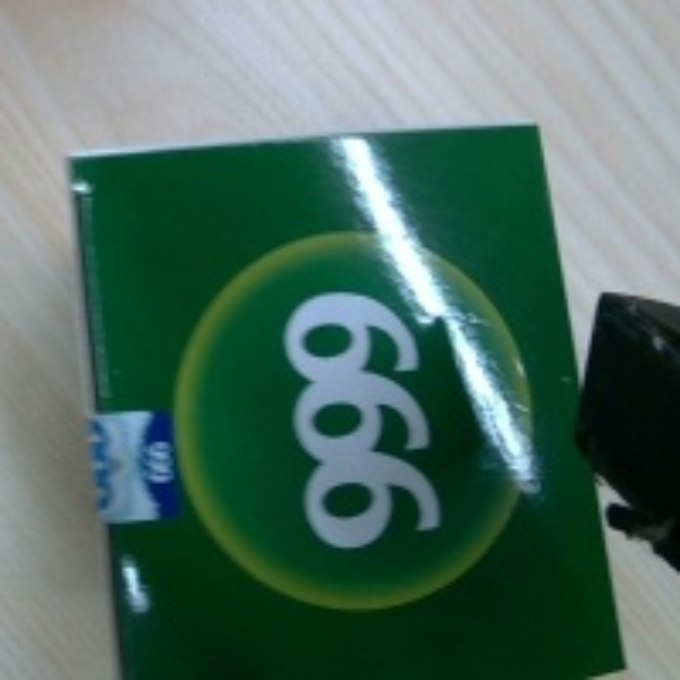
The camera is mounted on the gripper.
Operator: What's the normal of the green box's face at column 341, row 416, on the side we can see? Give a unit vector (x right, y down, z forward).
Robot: [0.30, 0.00, -0.95]
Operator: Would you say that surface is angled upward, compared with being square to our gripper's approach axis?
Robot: yep
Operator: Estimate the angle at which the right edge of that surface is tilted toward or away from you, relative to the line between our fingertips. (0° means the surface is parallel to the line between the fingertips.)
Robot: away by 6 degrees
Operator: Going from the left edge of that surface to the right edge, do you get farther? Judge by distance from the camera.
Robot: yep
